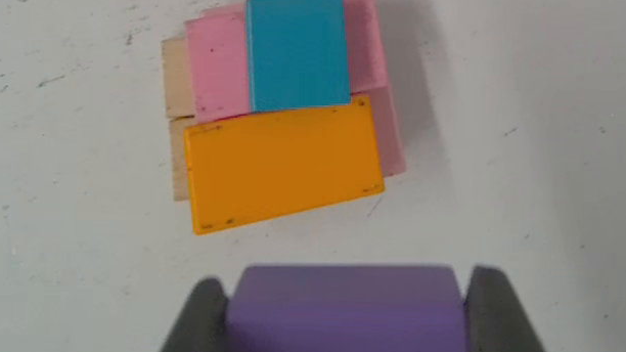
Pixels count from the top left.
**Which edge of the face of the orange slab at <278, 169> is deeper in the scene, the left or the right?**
the right edge

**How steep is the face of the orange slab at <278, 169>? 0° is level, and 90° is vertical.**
2°

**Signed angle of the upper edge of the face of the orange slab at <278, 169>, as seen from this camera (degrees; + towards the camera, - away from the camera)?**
7

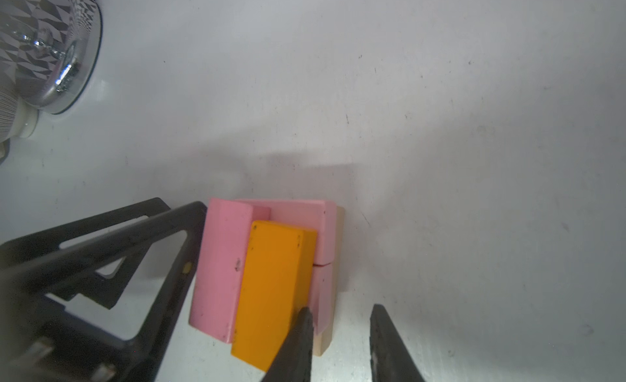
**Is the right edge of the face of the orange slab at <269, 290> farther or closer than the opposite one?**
closer

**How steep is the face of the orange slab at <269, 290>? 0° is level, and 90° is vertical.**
2°

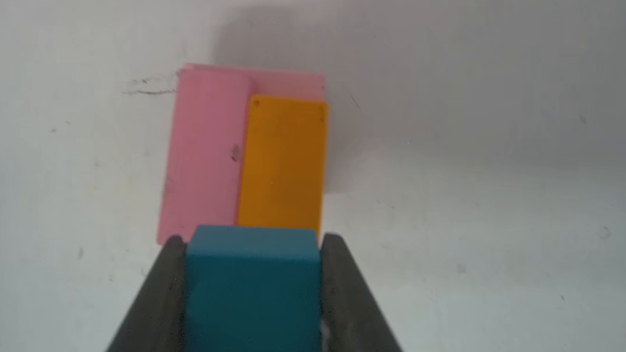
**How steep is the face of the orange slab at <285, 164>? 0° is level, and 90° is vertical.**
4°

